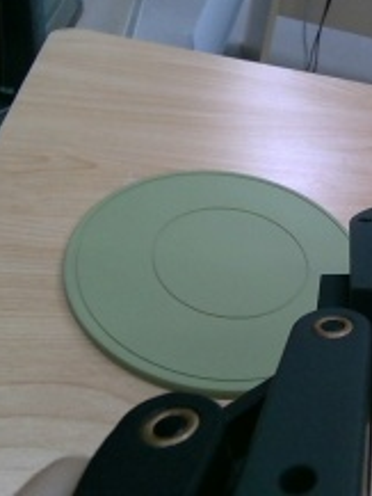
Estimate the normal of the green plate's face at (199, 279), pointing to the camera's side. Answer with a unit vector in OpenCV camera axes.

x=0.09, y=-0.71, z=-0.70

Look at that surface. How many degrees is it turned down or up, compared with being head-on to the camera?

42° up

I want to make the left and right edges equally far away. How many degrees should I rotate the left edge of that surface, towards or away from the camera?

Turn it 7° away from the camera

